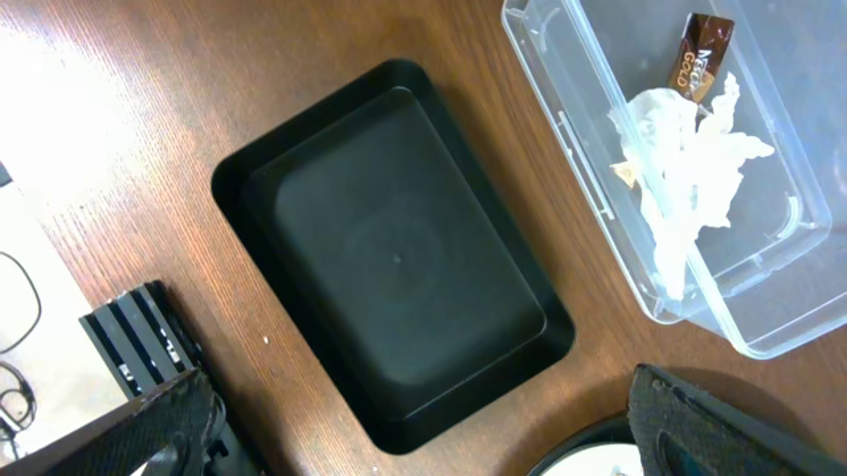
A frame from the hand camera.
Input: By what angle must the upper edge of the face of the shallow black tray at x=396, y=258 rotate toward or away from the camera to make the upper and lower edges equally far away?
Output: turn it away from the camera by 6°
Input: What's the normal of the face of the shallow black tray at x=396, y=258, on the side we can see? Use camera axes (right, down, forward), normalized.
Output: (0.06, 0.06, -1.00)
